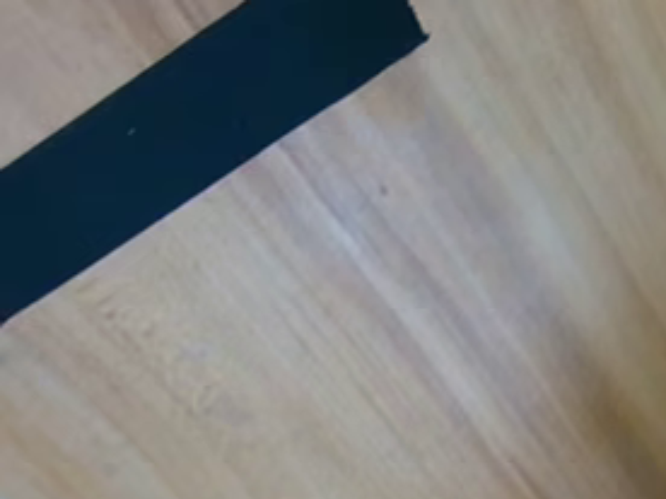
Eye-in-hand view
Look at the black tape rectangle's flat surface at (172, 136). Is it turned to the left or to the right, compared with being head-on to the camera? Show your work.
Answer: Normal (right, down, forward): (-0.28, 0.13, -0.95)
Result: Left
